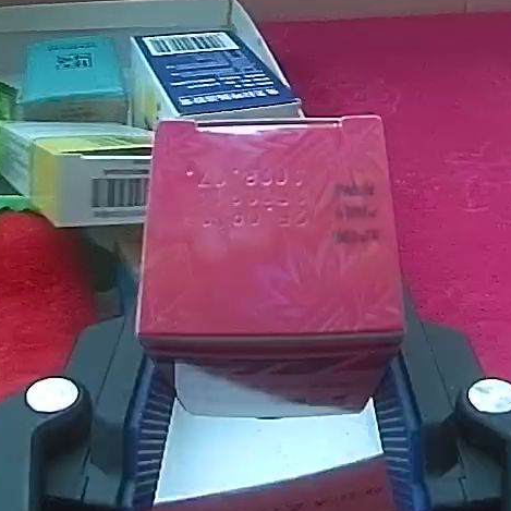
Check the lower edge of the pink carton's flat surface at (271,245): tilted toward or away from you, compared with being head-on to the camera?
toward
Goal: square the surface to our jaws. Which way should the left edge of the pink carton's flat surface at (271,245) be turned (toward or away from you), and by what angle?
turn it 1 deg toward me
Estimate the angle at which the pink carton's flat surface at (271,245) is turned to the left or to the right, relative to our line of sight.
1 deg left
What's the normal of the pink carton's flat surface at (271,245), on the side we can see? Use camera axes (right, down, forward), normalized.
(-0.03, -0.34, -0.94)
